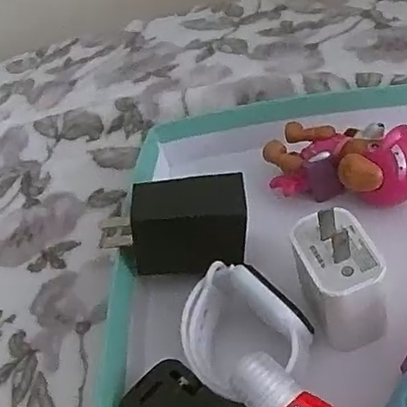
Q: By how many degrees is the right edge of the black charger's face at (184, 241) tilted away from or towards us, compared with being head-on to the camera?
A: 4 deg towards
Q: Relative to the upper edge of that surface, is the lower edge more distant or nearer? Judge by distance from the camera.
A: more distant
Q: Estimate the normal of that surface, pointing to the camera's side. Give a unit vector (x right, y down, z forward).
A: (-0.03, 0.63, -0.78)
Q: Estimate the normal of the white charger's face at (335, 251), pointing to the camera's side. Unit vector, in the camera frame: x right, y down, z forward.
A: (-0.29, -0.69, -0.67)
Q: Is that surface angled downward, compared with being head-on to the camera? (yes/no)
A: no
